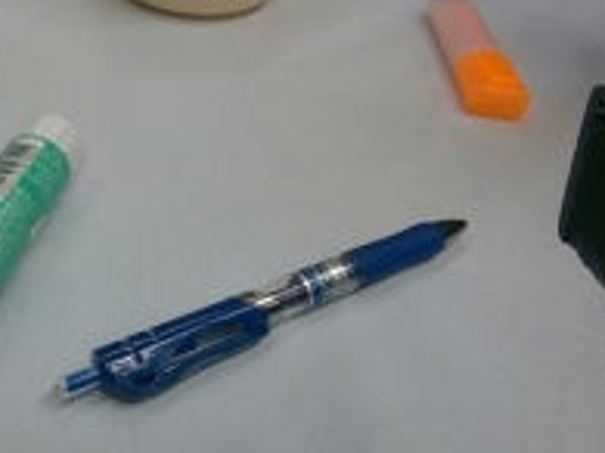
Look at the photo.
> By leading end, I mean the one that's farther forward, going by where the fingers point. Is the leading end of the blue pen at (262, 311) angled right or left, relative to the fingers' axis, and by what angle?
60 degrees right
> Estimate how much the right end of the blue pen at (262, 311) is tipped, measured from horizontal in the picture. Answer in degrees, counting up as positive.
24
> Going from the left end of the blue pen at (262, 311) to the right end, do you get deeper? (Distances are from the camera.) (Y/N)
Y
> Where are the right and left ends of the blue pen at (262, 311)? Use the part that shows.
(463, 221) and (59, 400)
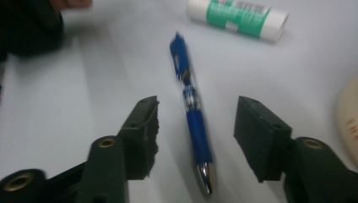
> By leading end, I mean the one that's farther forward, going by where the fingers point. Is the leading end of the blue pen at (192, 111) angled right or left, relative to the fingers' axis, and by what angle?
11 degrees left
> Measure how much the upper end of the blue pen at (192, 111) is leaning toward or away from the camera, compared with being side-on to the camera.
37 degrees away
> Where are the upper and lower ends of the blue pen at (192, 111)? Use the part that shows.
(175, 33) and (211, 194)
